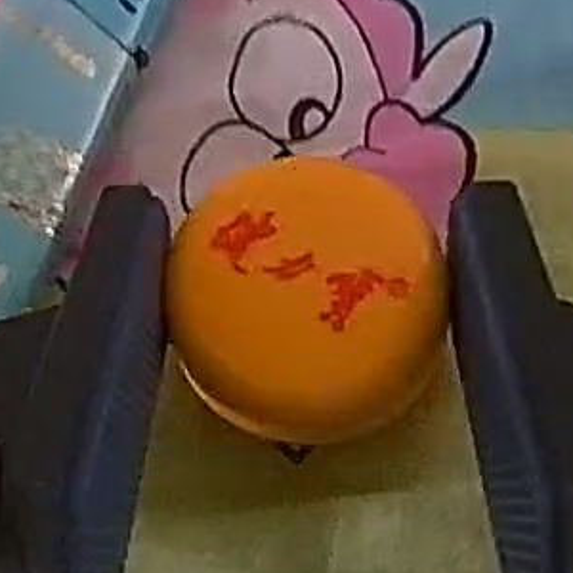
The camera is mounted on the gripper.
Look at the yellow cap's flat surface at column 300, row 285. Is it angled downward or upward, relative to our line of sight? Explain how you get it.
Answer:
Normal (right, down, forward): x=0.00, y=-0.35, z=-0.94
Result: Upward
